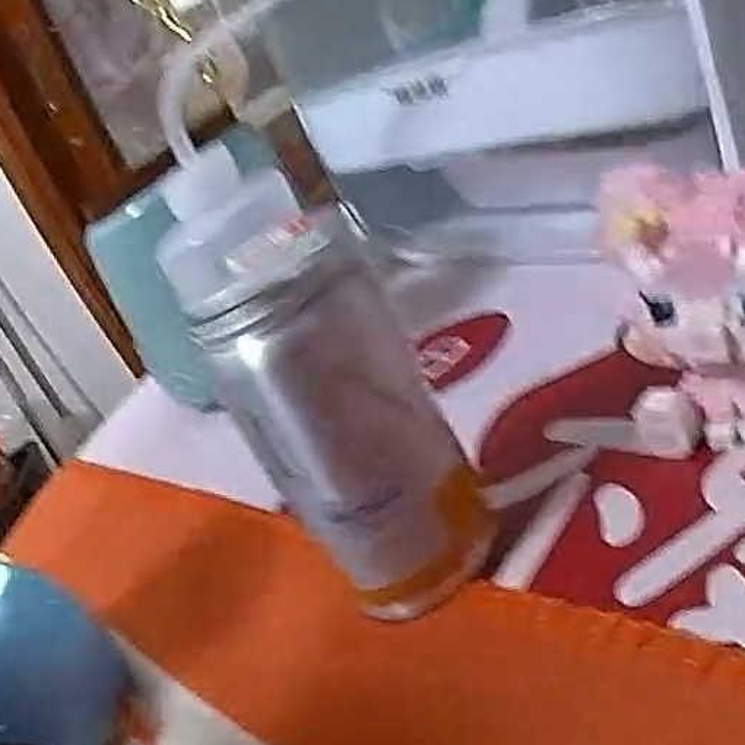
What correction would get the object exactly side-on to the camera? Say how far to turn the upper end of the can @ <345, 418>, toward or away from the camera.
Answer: Turn it away from the camera by 22 degrees
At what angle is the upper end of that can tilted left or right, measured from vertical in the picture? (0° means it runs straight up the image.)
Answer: Left by 31 degrees
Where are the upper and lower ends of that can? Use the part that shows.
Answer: <247, 242> and <454, 591>
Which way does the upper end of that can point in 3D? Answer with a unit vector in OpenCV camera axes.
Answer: [-0.48, -0.81, -0.32]
